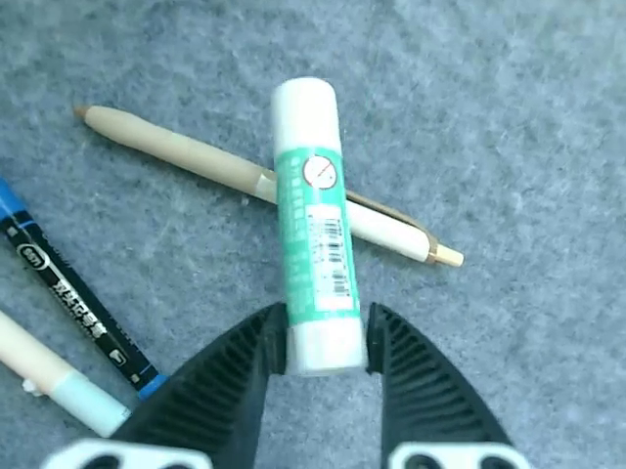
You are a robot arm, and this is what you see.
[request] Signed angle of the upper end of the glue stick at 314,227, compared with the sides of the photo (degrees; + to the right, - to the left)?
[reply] -6
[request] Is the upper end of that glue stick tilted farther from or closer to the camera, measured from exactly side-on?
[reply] farther
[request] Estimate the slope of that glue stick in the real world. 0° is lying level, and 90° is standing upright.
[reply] 14 deg
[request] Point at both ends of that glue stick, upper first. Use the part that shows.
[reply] 299,77 and 328,374
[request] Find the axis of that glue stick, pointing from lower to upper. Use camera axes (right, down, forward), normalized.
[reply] (-0.10, -0.98, 0.15)
